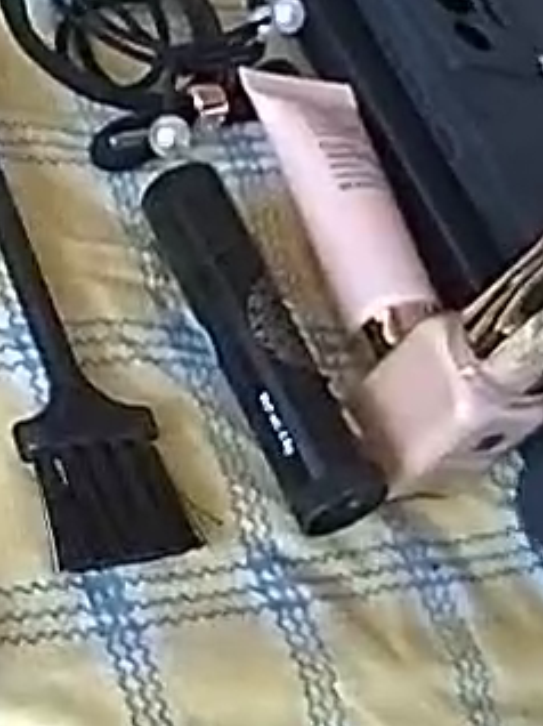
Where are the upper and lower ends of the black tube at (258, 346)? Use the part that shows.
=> (168, 167) and (347, 526)
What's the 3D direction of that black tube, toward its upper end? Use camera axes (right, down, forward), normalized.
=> x=-0.41, y=-0.81, z=0.42
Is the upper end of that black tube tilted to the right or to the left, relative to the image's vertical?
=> left
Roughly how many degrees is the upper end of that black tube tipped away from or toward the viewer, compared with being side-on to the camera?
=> away by 27°
